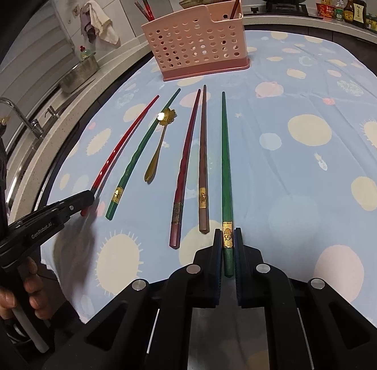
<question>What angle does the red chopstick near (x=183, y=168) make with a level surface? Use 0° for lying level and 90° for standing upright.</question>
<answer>1°</answer>
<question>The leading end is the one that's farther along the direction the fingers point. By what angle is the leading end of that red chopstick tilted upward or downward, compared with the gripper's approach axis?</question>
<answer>46° upward</answer>
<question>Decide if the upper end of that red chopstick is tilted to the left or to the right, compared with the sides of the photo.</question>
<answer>To the right</answer>
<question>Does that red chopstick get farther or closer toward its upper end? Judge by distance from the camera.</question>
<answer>Farther</answer>
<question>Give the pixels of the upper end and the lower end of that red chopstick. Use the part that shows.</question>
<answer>(x=199, y=88) and (x=174, y=248)</answer>
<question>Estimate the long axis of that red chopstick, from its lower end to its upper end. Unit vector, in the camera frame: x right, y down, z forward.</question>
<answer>(0.10, -0.85, 0.51)</answer>
